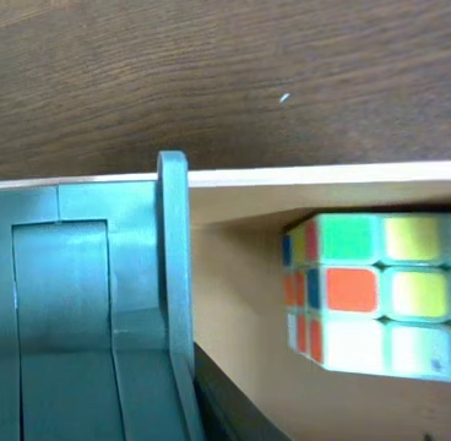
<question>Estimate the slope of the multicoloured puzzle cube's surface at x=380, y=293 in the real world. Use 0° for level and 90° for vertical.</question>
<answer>2°</answer>
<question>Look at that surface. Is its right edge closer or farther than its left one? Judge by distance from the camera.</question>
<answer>farther</answer>
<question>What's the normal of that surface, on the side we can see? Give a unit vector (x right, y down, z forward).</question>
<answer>[0.08, -0.12, -0.99]</answer>
